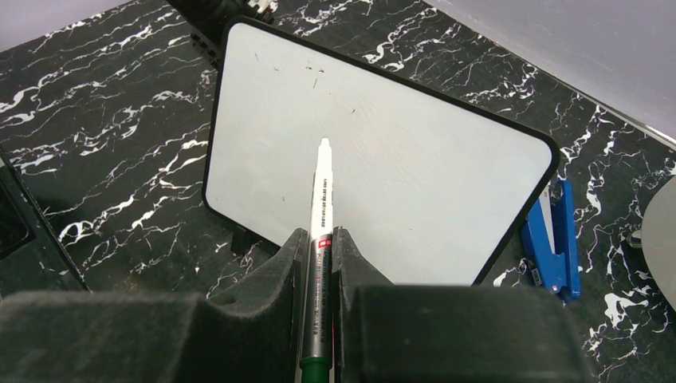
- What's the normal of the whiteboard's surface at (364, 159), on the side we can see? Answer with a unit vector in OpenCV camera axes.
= x=-0.38, y=0.33, z=-0.86
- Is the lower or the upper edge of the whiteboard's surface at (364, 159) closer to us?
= upper
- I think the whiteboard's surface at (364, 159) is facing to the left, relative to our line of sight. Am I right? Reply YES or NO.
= YES
